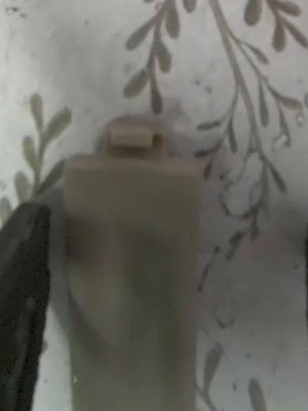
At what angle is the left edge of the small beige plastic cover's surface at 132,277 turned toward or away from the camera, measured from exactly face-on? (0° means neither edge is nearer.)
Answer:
7 degrees away
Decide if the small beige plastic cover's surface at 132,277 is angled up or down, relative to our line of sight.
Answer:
Down
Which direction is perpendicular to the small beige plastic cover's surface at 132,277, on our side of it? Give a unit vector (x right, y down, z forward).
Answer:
[-0.07, 0.53, -0.84]
